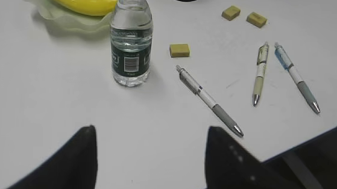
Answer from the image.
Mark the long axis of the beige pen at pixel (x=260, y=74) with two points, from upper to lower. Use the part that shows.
(x=265, y=41) and (x=255, y=106)
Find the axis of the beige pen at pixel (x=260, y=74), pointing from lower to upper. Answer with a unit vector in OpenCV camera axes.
x=0.30, y=-0.71, z=0.63
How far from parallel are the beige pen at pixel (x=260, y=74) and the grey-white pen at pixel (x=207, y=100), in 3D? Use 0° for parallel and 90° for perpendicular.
55 degrees
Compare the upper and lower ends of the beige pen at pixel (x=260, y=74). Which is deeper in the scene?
The upper end
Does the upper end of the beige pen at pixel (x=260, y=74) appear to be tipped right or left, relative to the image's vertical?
Right
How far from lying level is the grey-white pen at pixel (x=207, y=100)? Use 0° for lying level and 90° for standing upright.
0 degrees
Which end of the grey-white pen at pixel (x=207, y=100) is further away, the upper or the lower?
The upper end
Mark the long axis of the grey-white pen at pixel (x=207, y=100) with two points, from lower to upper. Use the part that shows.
(x=243, y=136) and (x=175, y=66)
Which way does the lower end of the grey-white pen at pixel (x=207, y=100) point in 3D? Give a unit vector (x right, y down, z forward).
x=0.59, y=0.67, z=-0.45
